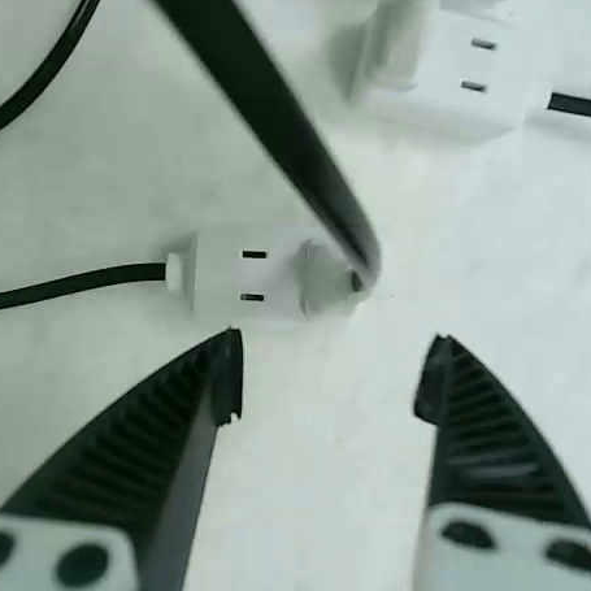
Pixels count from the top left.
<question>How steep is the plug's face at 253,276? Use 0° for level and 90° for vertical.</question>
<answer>16°</answer>
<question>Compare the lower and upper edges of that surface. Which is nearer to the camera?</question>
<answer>lower</answer>
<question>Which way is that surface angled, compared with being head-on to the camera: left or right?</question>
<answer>left</answer>
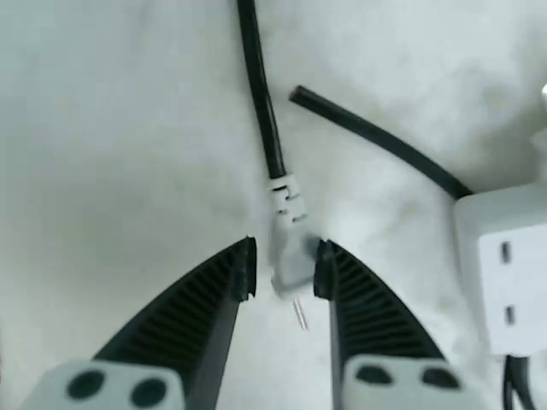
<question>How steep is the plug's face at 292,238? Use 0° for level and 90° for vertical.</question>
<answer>3°</answer>
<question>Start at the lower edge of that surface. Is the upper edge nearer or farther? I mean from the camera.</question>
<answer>nearer</answer>
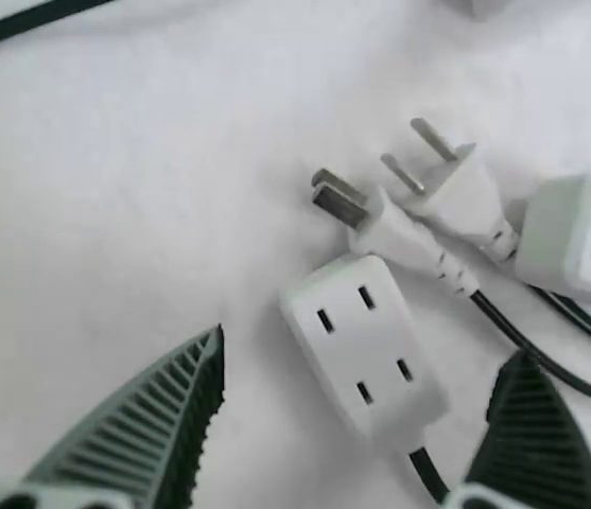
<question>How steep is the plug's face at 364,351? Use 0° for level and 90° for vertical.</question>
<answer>2°</answer>
